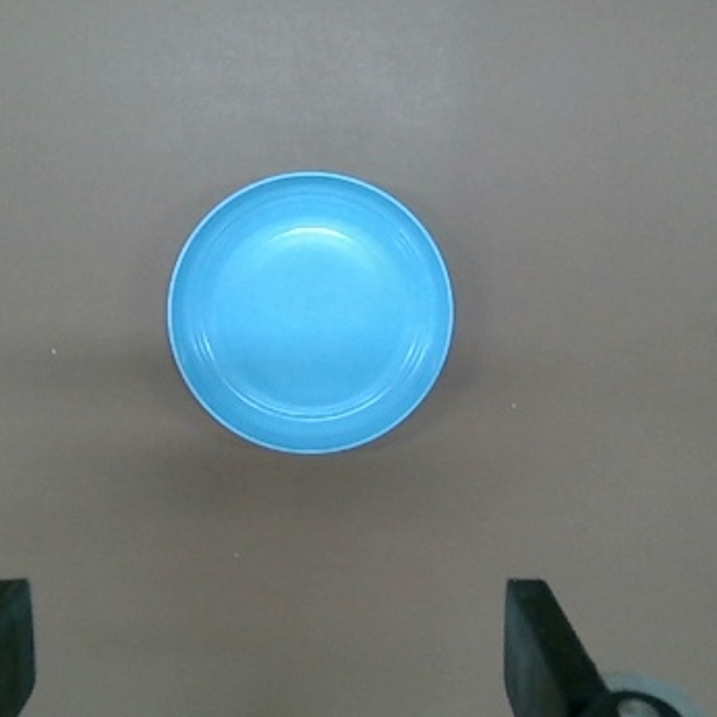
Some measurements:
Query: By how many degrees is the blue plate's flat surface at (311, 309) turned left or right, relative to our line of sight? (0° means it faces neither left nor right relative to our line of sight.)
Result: 1 deg right
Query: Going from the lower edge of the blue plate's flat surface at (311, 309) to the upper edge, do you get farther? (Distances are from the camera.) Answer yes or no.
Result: No
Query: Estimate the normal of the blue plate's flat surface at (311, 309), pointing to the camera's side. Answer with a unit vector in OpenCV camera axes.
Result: [0.07, 0.20, -0.98]
